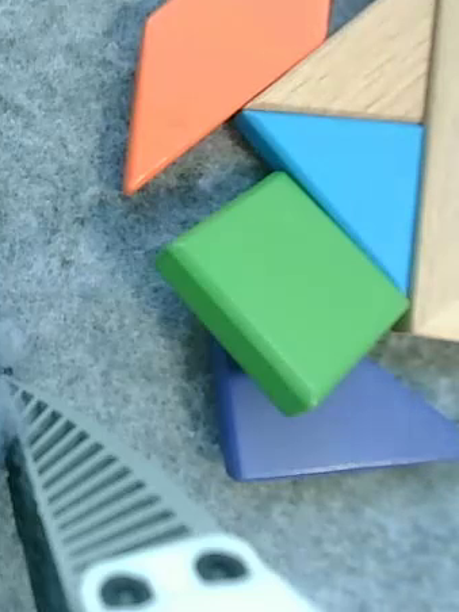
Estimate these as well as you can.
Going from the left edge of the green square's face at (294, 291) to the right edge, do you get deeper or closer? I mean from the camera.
Deeper.

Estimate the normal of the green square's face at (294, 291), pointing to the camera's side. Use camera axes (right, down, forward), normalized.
(0.50, -0.31, -0.80)

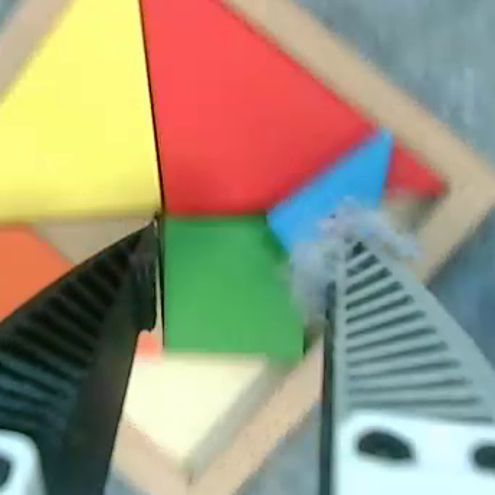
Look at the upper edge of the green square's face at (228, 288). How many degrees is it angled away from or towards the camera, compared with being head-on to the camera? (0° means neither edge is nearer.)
18° towards the camera.

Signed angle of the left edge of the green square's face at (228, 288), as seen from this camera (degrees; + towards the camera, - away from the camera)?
-3

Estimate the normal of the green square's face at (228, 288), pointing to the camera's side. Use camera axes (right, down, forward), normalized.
(-0.02, 0.25, -0.97)

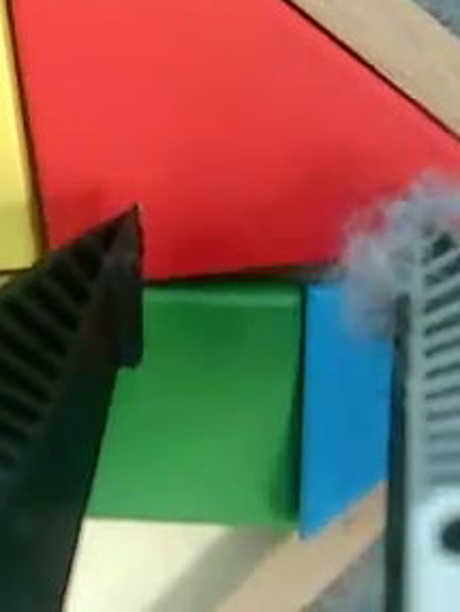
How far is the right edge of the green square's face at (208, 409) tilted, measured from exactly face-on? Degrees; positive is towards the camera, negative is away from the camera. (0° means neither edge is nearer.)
3

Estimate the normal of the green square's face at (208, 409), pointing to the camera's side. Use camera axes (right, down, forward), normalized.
(-0.03, 0.43, -0.90)

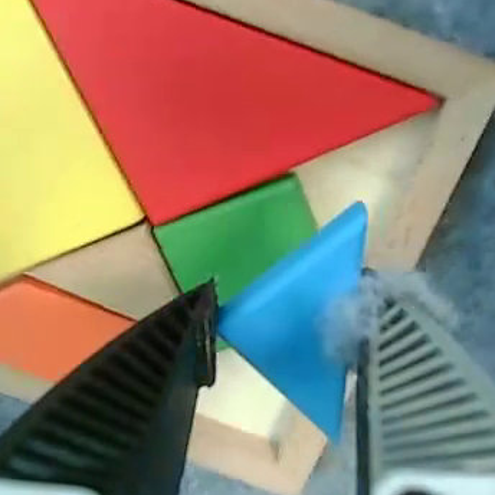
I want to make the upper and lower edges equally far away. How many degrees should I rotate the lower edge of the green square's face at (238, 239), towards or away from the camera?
Turn it 25° towards the camera.

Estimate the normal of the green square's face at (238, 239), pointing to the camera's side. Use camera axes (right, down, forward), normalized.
(-0.05, 0.44, -0.90)

